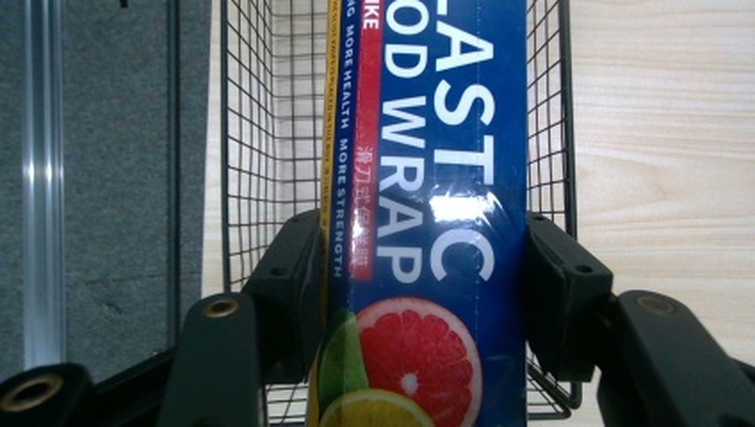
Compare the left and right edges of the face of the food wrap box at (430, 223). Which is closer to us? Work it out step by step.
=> Normal (right, down, forward): (0.09, -0.12, -0.99)
Result: the left edge
